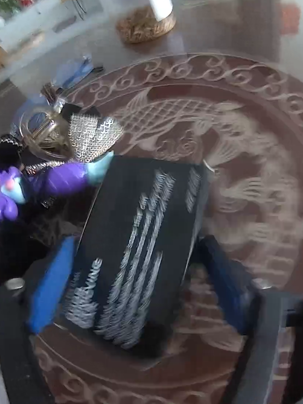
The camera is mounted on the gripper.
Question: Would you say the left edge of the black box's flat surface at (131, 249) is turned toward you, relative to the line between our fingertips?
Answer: No.

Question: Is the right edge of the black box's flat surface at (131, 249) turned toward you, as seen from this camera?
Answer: Yes.

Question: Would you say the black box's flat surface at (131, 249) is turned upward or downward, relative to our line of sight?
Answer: Up.

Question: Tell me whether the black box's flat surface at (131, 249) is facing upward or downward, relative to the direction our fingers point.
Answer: Up.

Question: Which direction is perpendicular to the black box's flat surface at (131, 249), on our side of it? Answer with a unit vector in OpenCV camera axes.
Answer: (-0.20, -0.34, -0.92)

